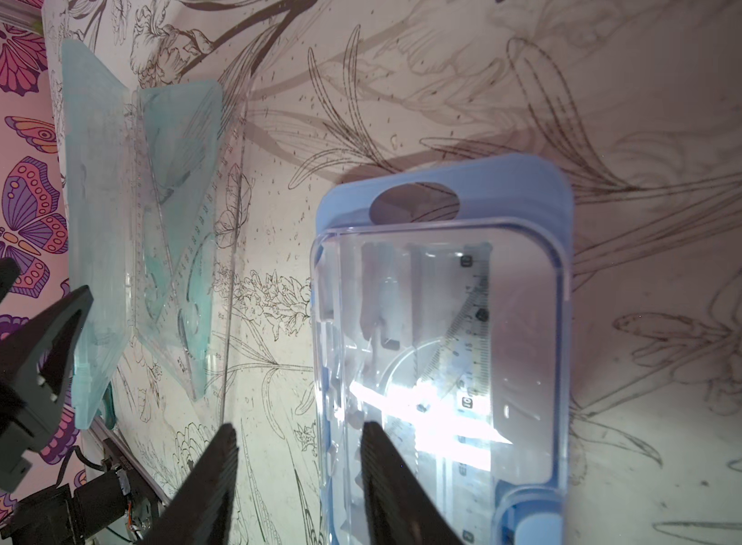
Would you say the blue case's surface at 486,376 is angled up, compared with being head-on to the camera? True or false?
false
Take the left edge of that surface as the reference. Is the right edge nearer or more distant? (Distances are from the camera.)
nearer
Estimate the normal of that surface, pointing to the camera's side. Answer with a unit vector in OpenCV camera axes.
x=-0.55, y=0.13, z=-0.82
